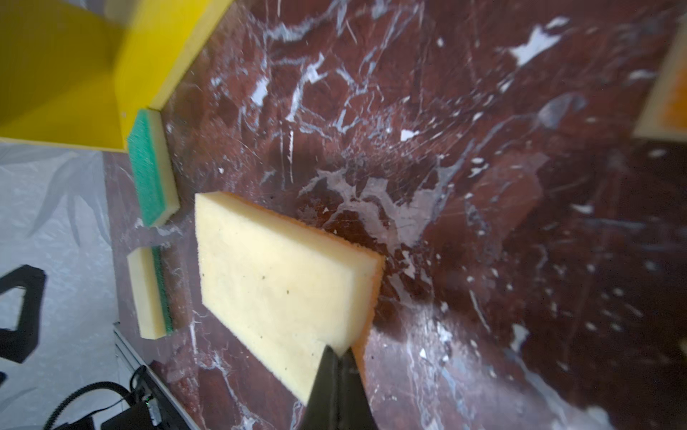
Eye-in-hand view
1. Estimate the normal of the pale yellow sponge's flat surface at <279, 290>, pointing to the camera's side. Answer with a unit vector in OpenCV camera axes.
(-0.58, 0.13, -0.80)
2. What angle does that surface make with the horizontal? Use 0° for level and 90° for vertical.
3 degrees
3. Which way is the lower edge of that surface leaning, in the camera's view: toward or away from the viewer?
Away
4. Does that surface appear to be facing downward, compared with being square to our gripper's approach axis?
No
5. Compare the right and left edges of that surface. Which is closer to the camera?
The right edge
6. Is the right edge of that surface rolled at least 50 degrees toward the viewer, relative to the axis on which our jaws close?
No
